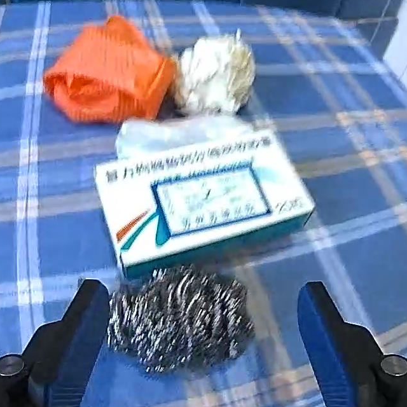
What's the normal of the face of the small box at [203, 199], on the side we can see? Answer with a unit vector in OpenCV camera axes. [0.13, -0.50, -0.85]
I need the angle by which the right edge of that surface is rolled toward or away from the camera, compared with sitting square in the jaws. Away from the camera by 7°.
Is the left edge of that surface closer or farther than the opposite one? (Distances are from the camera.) Closer.
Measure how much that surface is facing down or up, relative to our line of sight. Up by 31°.
